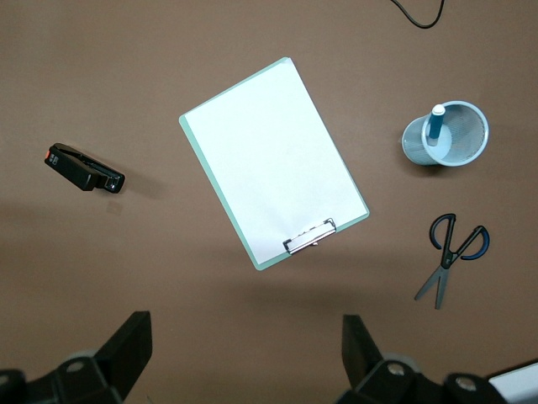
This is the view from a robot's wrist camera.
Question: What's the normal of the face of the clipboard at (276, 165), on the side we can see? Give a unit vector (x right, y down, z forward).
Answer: (-0.11, 0.05, -0.99)

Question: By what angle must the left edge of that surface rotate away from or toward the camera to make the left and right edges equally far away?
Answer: turn it toward the camera by 5°

